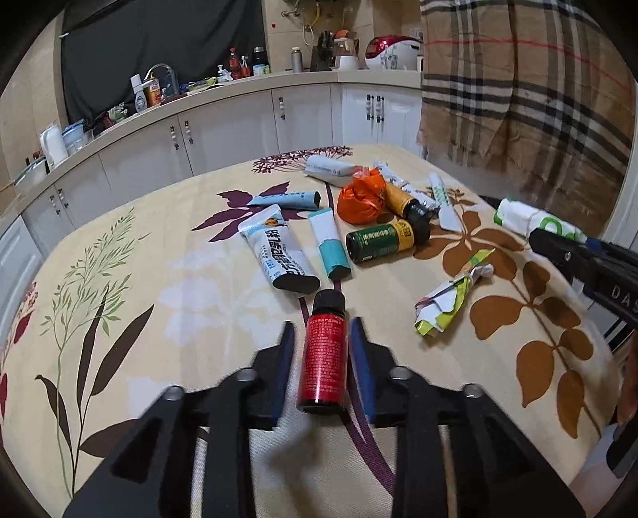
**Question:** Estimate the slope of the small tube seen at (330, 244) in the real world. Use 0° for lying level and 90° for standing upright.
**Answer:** 3 degrees

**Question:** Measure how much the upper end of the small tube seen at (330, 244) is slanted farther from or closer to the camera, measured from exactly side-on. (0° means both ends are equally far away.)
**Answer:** Farther by 54 degrees

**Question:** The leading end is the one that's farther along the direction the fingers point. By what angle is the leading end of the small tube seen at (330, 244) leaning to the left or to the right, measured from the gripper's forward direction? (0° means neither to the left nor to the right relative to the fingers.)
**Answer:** Left by 11 degrees

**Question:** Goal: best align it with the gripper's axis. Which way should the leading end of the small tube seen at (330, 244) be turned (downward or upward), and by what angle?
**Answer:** Turn it down by 26 degrees

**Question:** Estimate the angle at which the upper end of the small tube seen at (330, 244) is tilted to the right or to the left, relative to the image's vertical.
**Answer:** Left by 20 degrees

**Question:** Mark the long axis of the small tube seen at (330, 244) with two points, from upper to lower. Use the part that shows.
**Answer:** (318, 210) and (342, 279)

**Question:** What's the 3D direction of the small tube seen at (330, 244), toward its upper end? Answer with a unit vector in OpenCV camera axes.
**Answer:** [-0.17, -0.62, 0.76]

